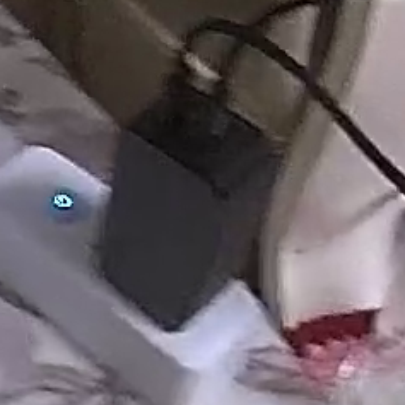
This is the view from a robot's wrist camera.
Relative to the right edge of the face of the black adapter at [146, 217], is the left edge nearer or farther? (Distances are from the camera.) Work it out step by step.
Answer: Normal (right, down, forward): (-0.52, 0.46, -0.71)
Result: Farther.
